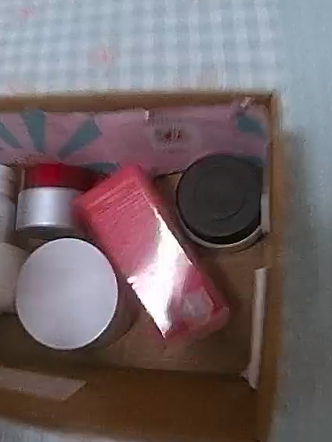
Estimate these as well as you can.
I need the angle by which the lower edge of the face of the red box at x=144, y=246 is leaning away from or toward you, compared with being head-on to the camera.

toward by 7°

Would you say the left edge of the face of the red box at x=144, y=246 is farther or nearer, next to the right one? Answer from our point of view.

farther

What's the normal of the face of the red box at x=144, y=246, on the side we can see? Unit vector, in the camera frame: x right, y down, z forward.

[-0.23, -0.17, -0.96]

